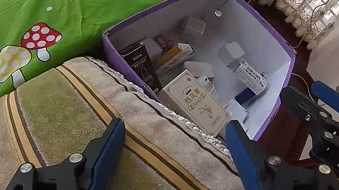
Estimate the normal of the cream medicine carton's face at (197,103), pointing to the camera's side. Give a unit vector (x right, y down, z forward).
[0.30, -0.37, -0.88]

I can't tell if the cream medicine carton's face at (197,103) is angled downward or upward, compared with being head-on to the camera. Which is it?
Up

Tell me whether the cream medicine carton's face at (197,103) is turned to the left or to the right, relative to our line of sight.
Right

